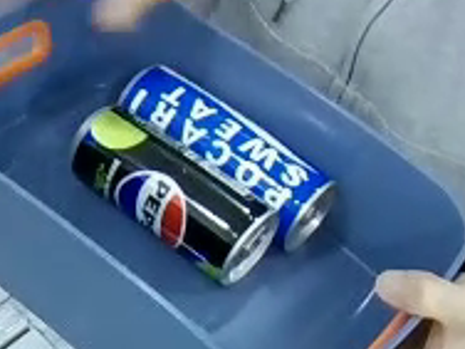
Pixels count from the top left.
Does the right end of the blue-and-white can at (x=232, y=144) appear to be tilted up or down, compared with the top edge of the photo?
down
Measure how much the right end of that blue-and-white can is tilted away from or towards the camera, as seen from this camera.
towards by 16 degrees
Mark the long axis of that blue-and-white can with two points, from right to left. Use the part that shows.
(x=328, y=214) and (x=132, y=79)
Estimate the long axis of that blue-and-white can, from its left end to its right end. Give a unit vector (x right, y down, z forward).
[0.79, 0.56, -0.25]
